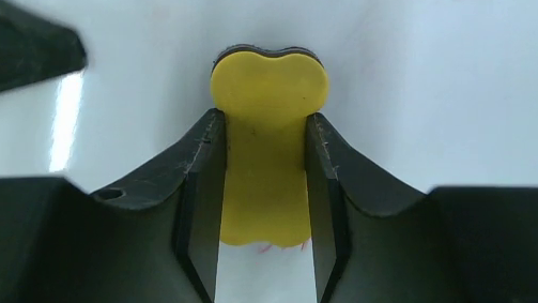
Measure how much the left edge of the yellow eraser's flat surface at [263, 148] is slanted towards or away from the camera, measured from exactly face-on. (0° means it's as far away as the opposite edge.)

1 degree towards the camera

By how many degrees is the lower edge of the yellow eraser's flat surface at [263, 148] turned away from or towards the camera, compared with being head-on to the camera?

21 degrees away from the camera

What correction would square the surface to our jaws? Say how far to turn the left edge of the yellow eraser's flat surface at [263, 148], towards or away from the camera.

turn it 2 degrees away from the camera

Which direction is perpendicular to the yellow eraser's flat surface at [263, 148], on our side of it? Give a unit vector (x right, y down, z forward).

x=0.03, y=0.37, z=-0.93

